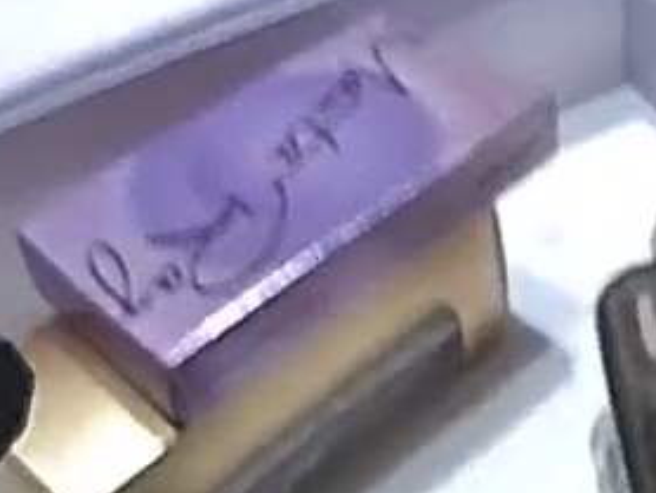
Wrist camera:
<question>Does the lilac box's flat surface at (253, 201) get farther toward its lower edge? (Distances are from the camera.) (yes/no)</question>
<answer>no</answer>
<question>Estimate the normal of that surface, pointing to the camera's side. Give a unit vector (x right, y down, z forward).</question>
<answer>(-0.17, -0.73, -0.66)</answer>
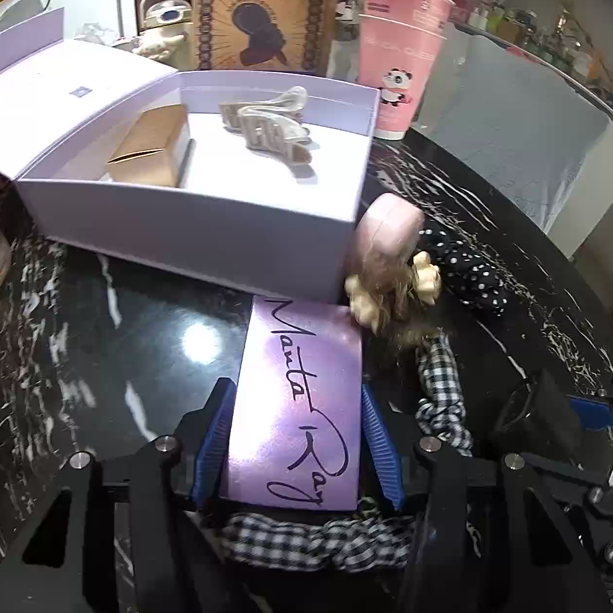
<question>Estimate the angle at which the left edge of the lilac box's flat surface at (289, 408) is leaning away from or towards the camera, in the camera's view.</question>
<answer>towards by 2 degrees</answer>
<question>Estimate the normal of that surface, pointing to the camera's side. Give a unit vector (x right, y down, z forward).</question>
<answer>(0.08, -0.52, -0.85)</answer>
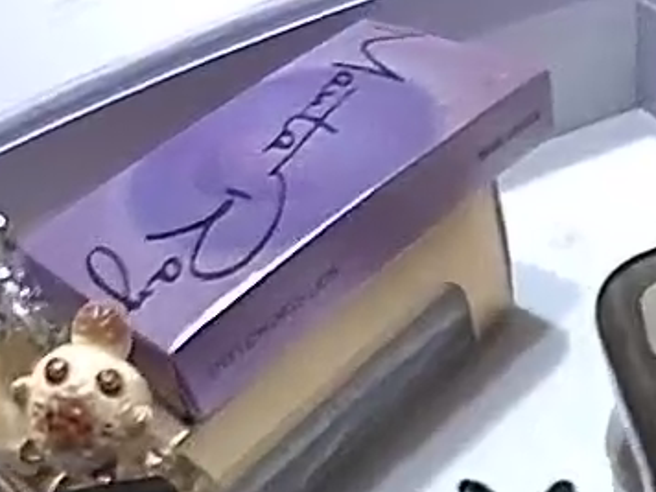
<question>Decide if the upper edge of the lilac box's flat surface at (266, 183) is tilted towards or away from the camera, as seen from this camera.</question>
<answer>away</answer>
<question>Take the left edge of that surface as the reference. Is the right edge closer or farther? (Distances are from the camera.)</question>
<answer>closer</answer>
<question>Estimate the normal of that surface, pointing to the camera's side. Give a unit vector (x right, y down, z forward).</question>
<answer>(-0.21, -0.75, -0.62)</answer>
